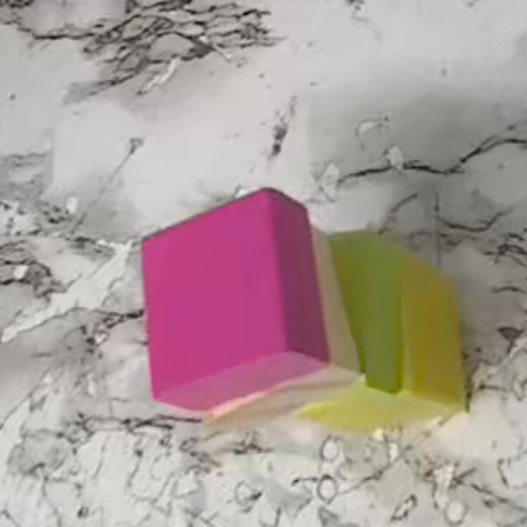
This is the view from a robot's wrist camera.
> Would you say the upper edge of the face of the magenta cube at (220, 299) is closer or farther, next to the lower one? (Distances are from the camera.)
Farther.
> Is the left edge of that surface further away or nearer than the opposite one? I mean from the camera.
Further away.
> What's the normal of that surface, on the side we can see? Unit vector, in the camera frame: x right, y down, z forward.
[-0.54, -0.26, -0.80]
